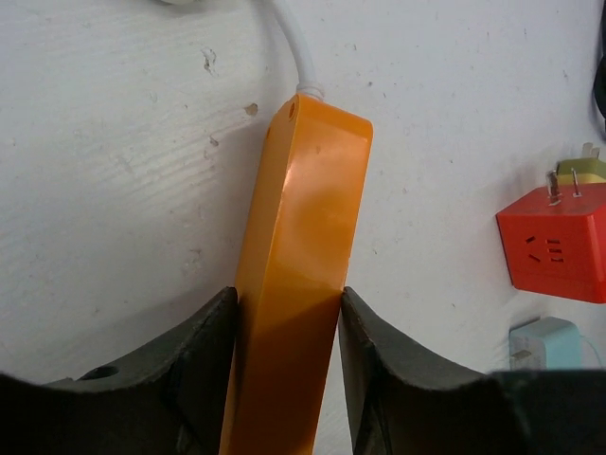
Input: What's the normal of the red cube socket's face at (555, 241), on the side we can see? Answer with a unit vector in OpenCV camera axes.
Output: (-0.82, 0.38, -0.42)
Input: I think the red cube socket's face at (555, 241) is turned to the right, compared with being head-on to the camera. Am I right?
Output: No
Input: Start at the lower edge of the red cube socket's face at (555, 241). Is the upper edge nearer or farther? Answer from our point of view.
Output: Nearer
